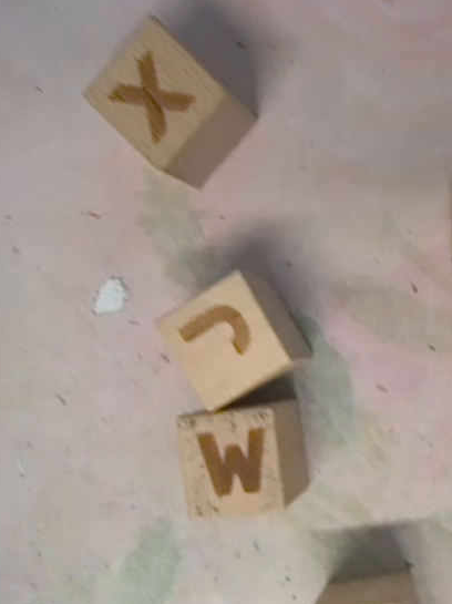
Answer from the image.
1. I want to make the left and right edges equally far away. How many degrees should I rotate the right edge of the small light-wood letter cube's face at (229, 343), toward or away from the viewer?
turn it away from the viewer by 18°
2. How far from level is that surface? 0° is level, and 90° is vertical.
0°
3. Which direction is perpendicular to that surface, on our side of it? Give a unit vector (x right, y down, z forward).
(-0.31, -0.03, -0.95)
